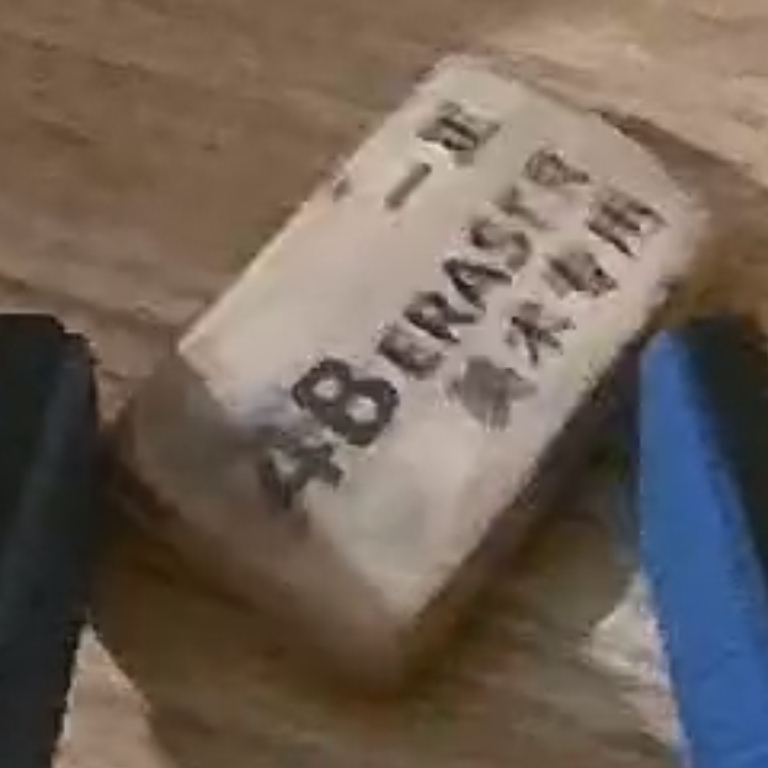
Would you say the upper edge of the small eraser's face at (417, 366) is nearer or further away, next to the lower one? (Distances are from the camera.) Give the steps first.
Normal (right, down, forward): [0.02, -0.44, -0.90]
Result: Further away
